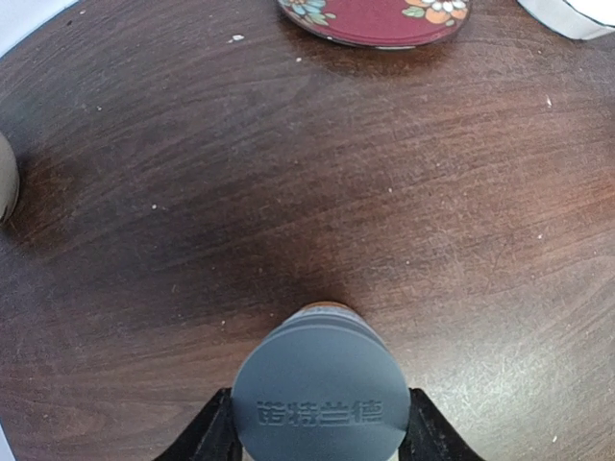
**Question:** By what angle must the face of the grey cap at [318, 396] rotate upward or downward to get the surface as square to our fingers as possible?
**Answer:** turn it down by 30°

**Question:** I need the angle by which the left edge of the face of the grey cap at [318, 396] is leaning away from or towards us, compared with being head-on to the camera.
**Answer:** away by 3°

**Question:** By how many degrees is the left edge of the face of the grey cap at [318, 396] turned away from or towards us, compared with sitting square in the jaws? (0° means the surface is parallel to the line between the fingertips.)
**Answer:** away by 2°

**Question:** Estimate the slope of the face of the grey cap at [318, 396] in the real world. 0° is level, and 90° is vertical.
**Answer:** 1°

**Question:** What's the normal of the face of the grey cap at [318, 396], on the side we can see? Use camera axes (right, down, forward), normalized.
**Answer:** [-0.08, -0.14, -0.99]

